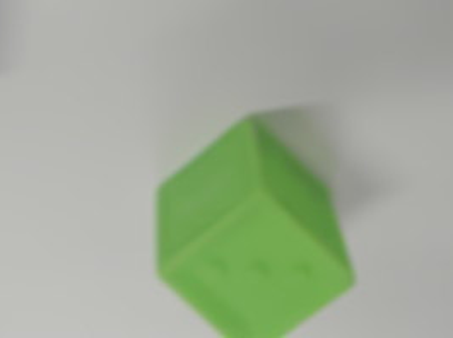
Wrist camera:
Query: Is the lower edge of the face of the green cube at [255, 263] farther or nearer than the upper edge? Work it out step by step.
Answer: Normal (right, down, forward): (0.05, 0.54, -0.84)
Result: farther
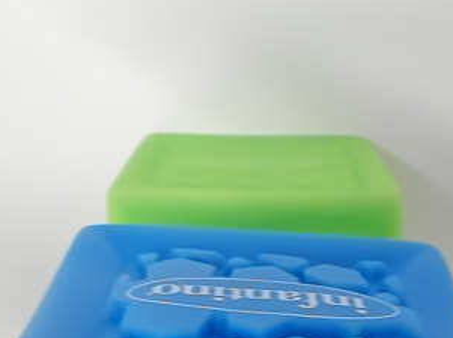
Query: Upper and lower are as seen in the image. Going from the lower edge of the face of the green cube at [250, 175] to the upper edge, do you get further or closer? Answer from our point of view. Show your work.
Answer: Normal (right, down, forward): (0.01, -0.97, -0.25)
Result: further
